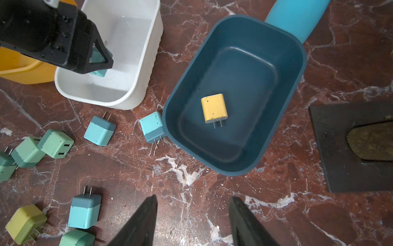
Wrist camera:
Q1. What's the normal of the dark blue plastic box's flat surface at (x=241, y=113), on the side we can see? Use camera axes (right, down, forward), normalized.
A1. [-0.05, -0.21, -0.98]

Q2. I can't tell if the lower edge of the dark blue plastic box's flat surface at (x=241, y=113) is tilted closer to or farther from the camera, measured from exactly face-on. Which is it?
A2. closer to the camera

